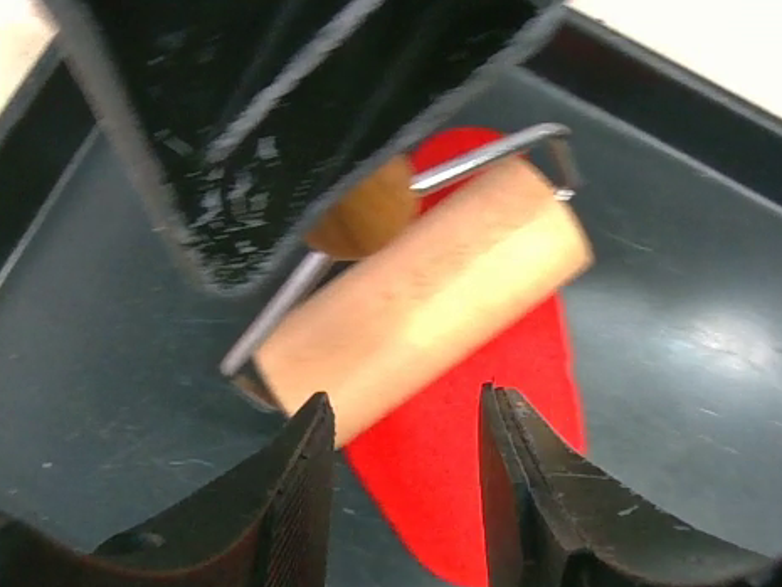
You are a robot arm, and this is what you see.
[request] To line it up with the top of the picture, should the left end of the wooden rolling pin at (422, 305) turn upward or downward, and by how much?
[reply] Turn it upward by 37 degrees.
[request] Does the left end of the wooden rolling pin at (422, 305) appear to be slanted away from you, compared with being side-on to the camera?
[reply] No.
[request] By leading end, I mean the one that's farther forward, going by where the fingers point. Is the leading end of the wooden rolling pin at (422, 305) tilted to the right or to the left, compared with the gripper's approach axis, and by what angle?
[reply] To the right by 54 degrees.
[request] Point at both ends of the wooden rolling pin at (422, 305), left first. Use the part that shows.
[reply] (283, 410) and (562, 198)
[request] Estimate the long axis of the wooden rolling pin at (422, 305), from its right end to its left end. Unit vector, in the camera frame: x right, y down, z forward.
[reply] x=-0.79, y=0.59, z=-0.15
